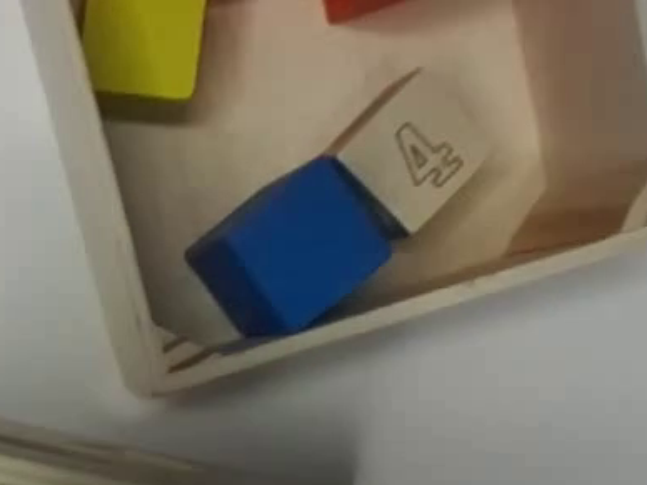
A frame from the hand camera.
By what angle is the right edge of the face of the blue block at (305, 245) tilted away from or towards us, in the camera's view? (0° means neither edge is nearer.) 15° away from us
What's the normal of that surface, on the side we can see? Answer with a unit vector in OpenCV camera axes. [0.27, -0.05, -0.96]
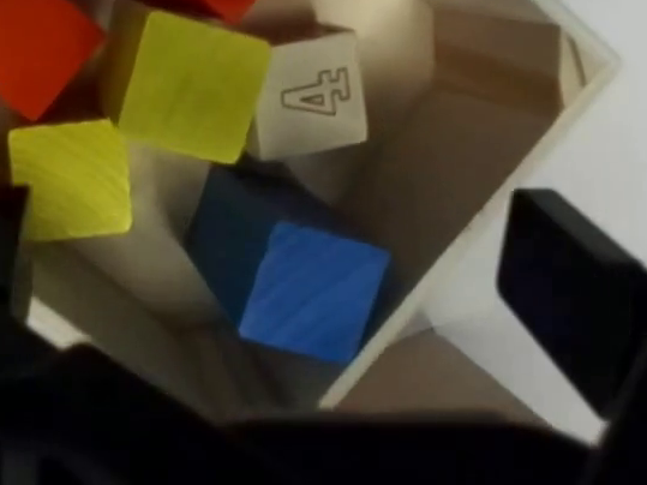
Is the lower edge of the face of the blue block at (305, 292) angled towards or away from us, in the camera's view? Away from us
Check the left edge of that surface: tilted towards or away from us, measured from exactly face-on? Towards us
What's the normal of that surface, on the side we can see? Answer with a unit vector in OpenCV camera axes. [0.33, 0.29, -0.90]
